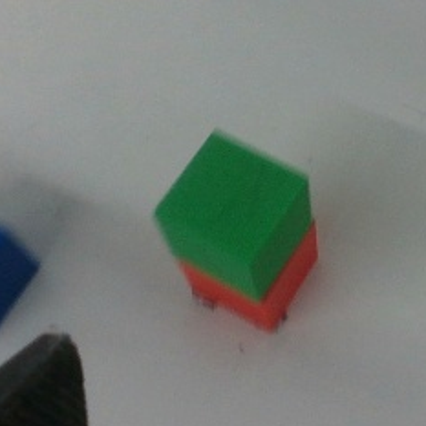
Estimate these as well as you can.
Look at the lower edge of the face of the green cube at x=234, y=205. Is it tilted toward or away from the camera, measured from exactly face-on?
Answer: toward
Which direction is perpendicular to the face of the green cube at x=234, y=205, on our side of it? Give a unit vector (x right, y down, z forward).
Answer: [-0.12, -0.39, -0.91]
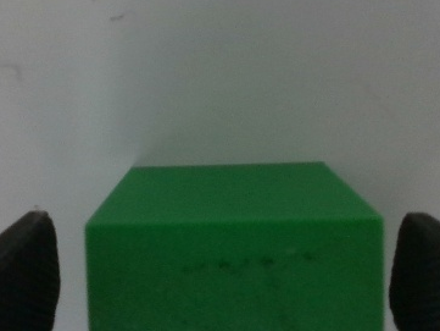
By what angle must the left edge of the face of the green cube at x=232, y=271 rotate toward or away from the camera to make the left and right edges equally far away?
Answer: turn it 4 degrees away from the camera
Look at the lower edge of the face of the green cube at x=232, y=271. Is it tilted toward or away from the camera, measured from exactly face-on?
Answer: away
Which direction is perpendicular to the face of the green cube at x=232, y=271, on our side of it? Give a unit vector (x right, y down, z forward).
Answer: [0.05, 0.18, -0.98]
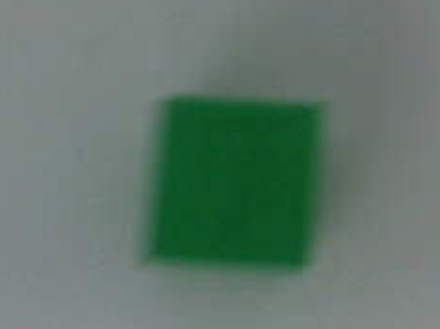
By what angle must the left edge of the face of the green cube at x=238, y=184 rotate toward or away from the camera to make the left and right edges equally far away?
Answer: turn it 2 degrees away from the camera
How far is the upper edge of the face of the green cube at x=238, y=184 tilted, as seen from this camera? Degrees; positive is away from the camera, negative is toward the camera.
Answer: 4
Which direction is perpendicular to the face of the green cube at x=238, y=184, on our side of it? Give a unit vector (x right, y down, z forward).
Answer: [0.02, -0.09, -1.00]
